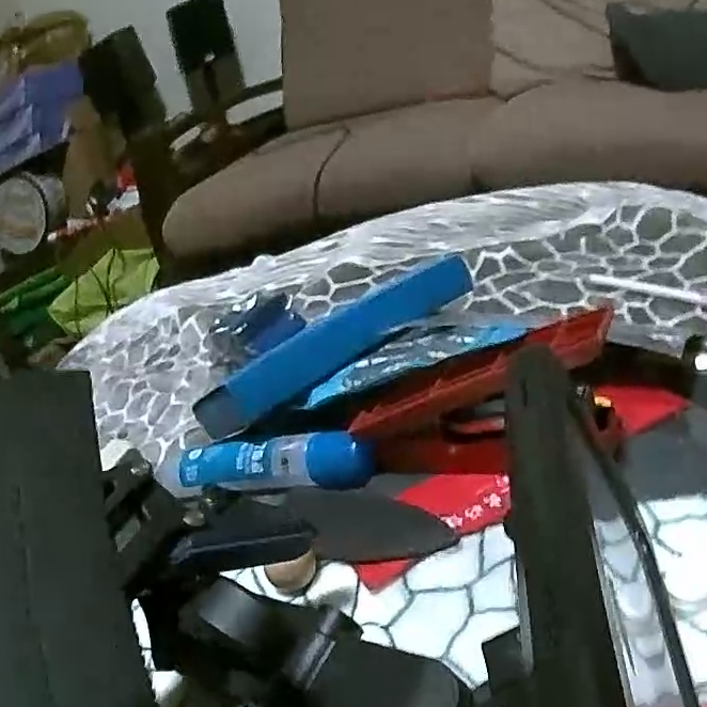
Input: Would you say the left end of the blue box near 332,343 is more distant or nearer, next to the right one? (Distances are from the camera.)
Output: nearer
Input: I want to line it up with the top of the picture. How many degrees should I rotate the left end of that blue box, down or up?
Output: turn it 32 degrees up
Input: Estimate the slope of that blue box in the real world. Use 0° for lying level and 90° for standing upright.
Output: 3 degrees
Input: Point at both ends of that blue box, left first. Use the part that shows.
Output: 205,432 and 468,266
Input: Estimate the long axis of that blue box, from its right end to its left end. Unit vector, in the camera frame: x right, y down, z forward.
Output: x=-0.74, y=0.46, z=-0.49
